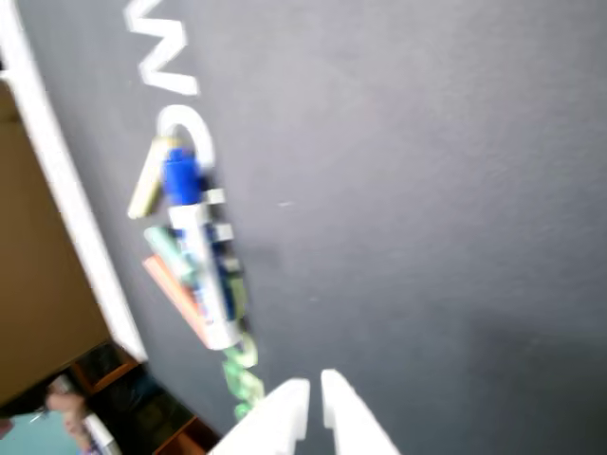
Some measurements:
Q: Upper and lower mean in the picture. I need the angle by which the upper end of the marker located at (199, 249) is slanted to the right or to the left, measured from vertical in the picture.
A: to the left by 15 degrees
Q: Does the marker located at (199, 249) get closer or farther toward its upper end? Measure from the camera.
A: closer
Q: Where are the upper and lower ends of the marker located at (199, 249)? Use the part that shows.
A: (173, 148) and (225, 348)
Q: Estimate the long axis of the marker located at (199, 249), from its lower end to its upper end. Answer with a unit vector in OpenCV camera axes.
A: x=-0.12, y=-0.93, z=-0.35
